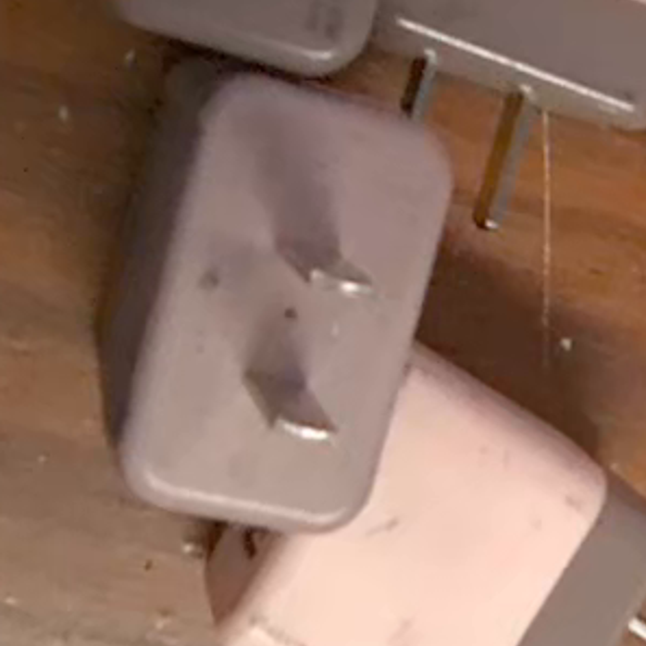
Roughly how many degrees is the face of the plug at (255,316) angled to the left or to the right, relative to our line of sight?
6° to the right
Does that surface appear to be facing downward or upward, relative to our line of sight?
downward
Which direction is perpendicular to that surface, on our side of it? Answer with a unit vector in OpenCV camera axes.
[0.15, 0.26, -0.95]
